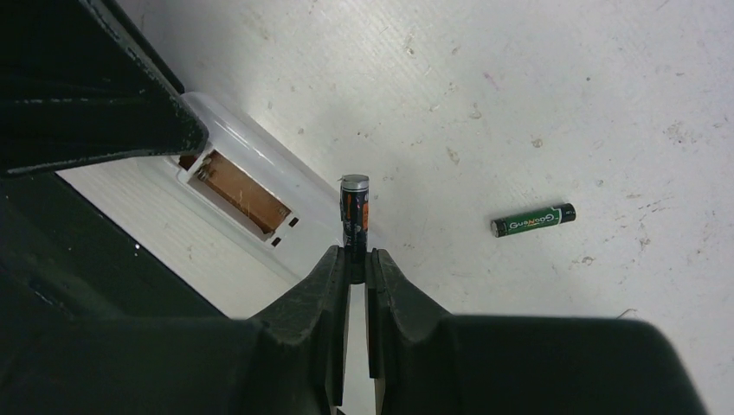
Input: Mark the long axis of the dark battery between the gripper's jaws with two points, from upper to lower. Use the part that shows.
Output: (353, 174) and (356, 265)
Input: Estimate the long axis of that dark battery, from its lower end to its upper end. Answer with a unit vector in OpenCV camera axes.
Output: x=-0.01, y=-0.94, z=-0.35
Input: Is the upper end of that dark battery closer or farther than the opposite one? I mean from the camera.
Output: closer
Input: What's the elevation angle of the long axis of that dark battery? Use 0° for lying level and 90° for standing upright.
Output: 4°
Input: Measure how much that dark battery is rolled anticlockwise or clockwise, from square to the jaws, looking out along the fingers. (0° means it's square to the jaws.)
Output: anticlockwise by 1°
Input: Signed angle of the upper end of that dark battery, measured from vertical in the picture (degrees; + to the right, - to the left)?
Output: -2
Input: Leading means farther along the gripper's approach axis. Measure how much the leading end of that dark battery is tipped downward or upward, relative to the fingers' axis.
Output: up by 61°
